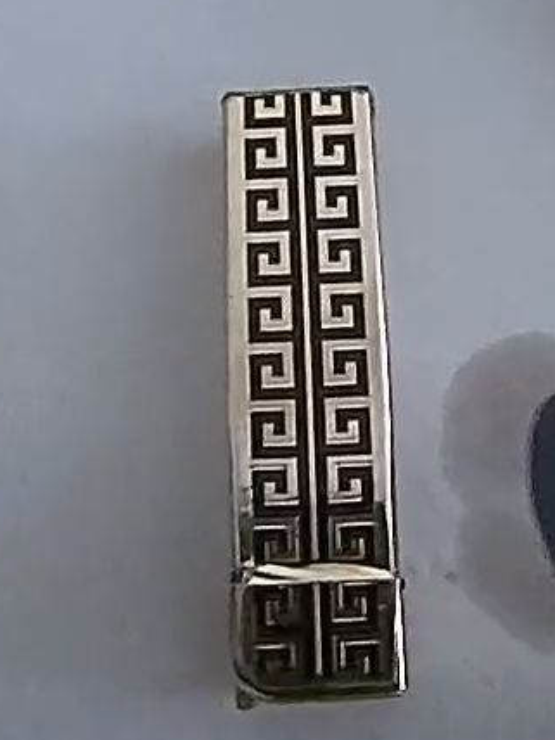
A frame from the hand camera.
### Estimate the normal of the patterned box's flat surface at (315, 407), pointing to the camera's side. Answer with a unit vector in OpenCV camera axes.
x=-0.04, y=-0.20, z=-0.98

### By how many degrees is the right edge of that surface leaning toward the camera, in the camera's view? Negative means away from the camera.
0

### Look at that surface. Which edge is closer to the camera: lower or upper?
the lower edge

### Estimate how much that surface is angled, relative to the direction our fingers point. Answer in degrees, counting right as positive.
-6

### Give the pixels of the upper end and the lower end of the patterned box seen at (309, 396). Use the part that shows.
(289, 88) and (326, 702)

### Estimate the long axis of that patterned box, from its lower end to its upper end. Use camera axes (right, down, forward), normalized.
x=-0.05, y=-0.98, z=0.20

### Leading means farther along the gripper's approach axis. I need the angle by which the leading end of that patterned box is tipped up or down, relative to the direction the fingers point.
50 degrees up

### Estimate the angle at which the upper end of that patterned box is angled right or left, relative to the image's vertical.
4 degrees left

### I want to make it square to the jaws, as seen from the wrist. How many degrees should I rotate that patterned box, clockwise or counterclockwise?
turn it 3 degrees clockwise

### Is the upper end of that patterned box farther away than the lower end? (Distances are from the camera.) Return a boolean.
true

